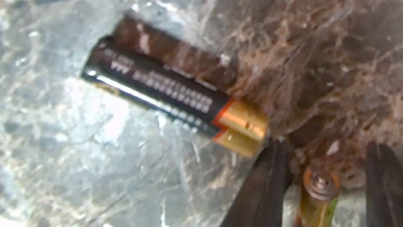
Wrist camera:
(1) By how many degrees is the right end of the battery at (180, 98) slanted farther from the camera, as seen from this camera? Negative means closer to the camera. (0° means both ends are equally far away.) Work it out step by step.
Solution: Ends: right (263, 141); left (90, 52)
Axis, left to right (right, down, forward): x=0.89, y=0.45, z=0.09
Result: 1
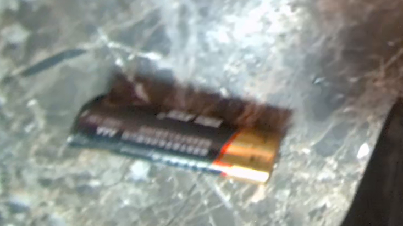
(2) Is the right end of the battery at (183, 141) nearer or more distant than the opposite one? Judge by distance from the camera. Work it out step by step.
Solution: Ends: right (275, 161); left (76, 117)
Axis, left to right (right, down, forward): x=0.93, y=0.32, z=-0.19
Result: Nearer
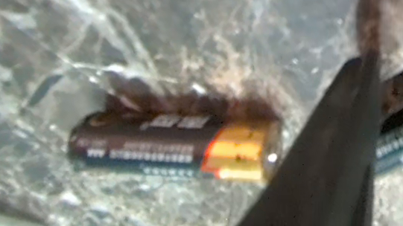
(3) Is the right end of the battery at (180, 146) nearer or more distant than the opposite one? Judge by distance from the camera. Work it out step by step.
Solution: Ends: right (280, 154); left (69, 137)
Axis, left to right (right, down, forward): x=0.86, y=0.16, z=-0.48
Result: Nearer
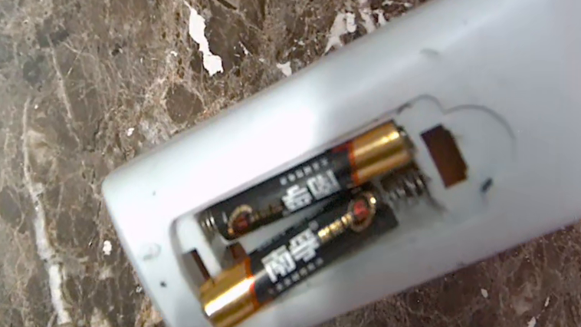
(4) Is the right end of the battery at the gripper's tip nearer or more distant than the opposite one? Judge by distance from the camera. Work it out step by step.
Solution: Ends: right (407, 139); left (203, 232)
Axis, left to right (right, down, forward): x=0.89, y=-0.40, z=-0.20
Result: Nearer
